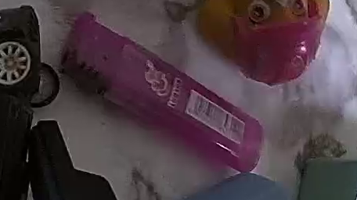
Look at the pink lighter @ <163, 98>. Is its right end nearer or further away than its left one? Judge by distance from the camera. Further away
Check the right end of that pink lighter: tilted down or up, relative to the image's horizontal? Down
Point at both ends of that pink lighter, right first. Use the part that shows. <260, 159> and <64, 37>
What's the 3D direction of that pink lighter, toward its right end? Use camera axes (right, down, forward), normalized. [0.73, 0.46, 0.50]
